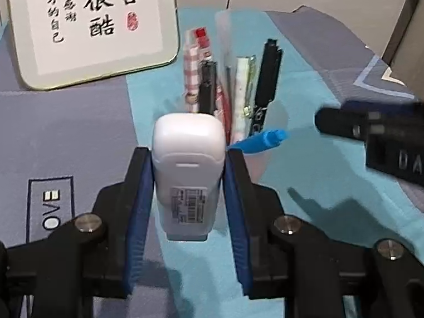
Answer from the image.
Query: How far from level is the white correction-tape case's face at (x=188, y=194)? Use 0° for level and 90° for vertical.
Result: 85 degrees
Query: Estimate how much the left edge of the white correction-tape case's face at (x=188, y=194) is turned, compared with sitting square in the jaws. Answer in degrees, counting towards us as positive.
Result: -1
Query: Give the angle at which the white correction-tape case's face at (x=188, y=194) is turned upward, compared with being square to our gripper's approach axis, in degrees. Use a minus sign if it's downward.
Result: -15
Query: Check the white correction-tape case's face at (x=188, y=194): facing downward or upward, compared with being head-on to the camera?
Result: downward
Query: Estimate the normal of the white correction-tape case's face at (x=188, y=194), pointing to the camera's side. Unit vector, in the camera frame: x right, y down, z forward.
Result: (0.04, 0.71, -0.70)
